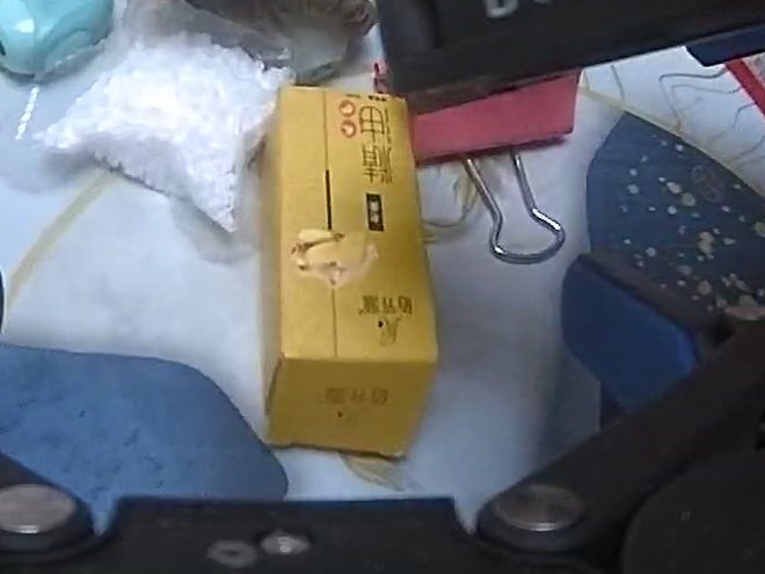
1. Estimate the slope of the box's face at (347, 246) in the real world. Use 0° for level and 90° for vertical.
3 deg
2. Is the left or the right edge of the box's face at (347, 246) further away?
The right edge
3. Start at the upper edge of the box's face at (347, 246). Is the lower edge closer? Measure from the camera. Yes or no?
Yes
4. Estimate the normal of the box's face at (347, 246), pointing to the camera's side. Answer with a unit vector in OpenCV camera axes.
x=0.16, y=-0.49, z=-0.86
